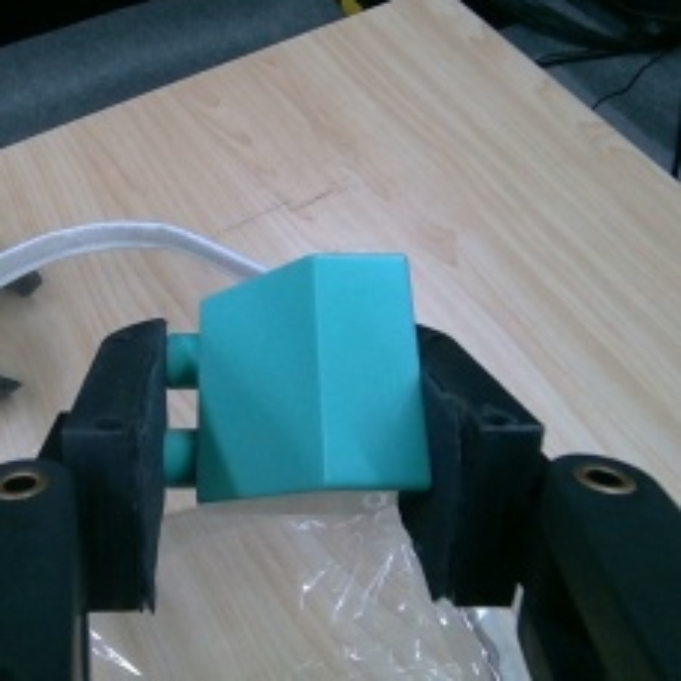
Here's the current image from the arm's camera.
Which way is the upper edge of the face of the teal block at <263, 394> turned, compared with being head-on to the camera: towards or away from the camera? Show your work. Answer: Normal (right, down, forward): (-0.55, -0.20, -0.81)
Result: away from the camera
